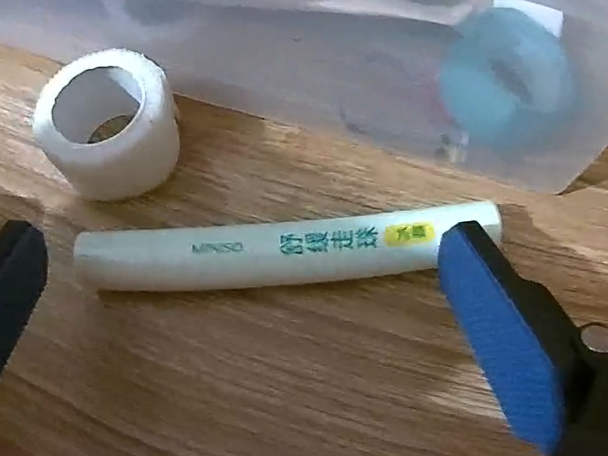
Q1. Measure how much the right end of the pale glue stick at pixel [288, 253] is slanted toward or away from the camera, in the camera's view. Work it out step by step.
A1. Ends: right [501, 220]; left [74, 266]
Axis, left to right (right, down, forward): x=0.99, y=-0.11, z=0.04
Result: 0°

